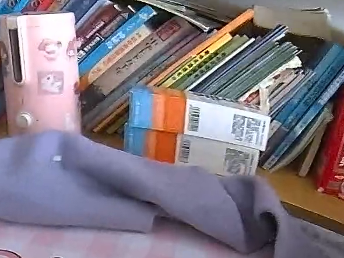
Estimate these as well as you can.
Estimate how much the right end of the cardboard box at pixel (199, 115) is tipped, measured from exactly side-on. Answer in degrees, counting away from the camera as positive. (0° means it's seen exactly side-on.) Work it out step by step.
Ends: right (269, 132); left (129, 104)
Axis, left to right (right, down, forward): [0.99, 0.14, 0.00]
Result: 4
